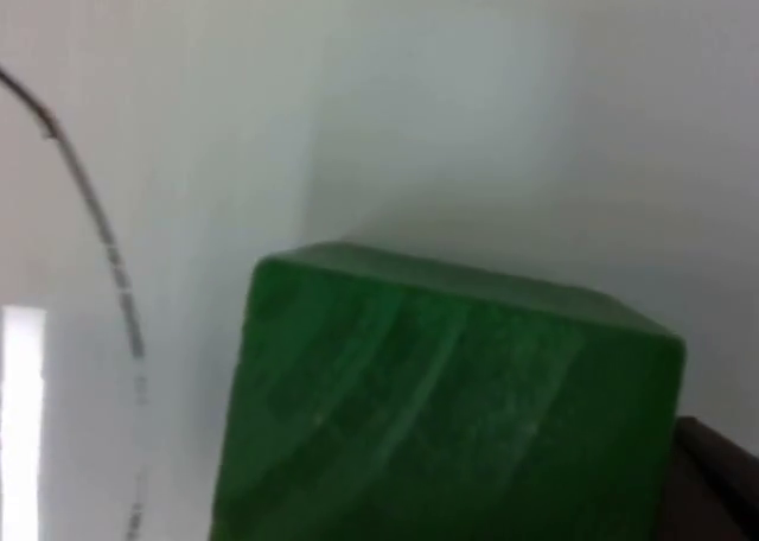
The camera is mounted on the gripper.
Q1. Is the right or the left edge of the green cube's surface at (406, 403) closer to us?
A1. The right edge.

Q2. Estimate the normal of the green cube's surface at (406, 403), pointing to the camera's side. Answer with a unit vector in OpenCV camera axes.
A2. x=-0.18, y=-0.03, z=-0.98

